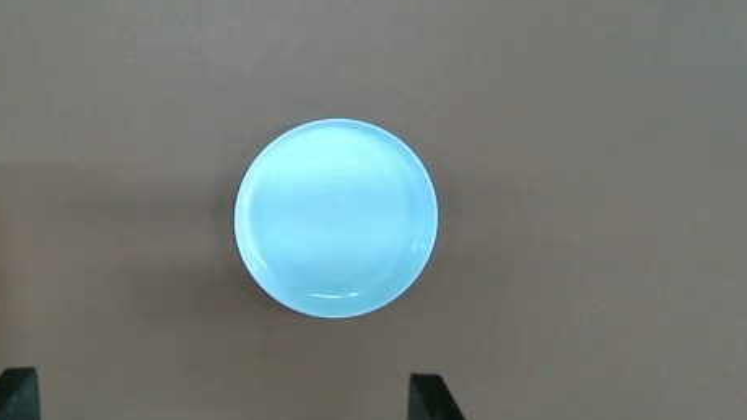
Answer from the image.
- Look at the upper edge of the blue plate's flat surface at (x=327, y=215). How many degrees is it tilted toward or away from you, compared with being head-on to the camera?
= 12° toward.
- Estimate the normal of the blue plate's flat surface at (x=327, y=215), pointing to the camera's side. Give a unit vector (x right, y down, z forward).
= x=0.18, y=0.21, z=-0.96
